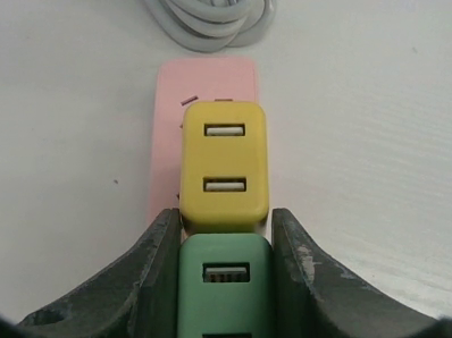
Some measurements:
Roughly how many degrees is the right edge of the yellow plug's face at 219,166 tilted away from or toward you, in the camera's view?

Toward me by 2°.

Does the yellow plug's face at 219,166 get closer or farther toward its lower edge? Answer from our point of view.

Closer.

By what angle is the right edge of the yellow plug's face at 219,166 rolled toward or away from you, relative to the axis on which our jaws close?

0°.

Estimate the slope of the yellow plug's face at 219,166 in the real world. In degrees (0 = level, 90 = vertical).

2°.

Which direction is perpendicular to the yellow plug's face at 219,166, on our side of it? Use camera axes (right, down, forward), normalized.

x=-0.01, y=-0.45, z=-0.89

